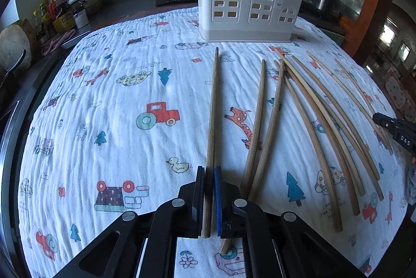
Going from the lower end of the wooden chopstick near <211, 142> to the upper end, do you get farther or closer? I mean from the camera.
farther
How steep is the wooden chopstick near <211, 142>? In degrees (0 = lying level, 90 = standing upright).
0 deg
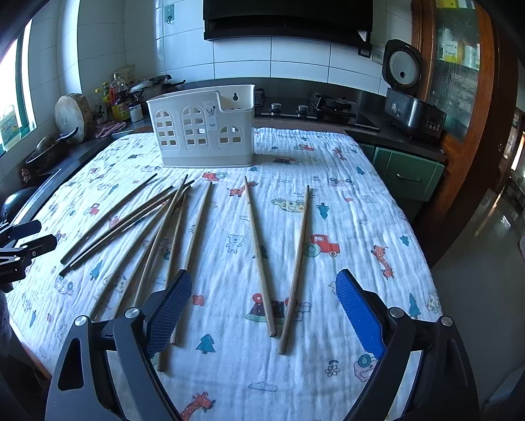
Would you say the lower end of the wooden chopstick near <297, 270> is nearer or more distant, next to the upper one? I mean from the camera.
nearer
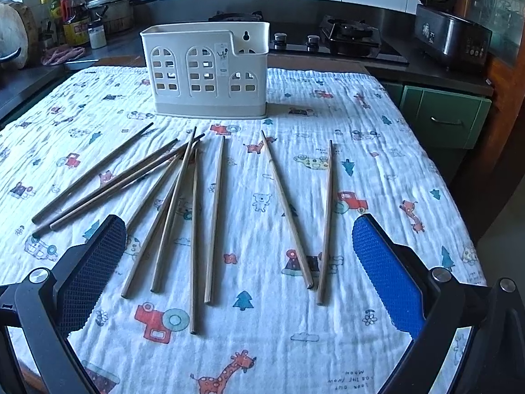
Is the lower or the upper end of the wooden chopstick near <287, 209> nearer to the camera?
lower
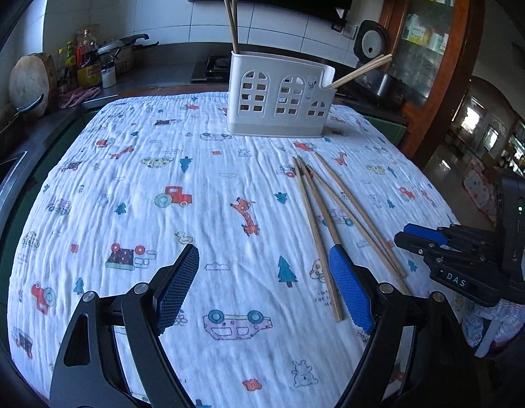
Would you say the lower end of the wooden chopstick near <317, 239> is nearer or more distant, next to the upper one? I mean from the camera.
nearer
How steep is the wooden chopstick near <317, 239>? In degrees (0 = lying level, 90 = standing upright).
1 deg
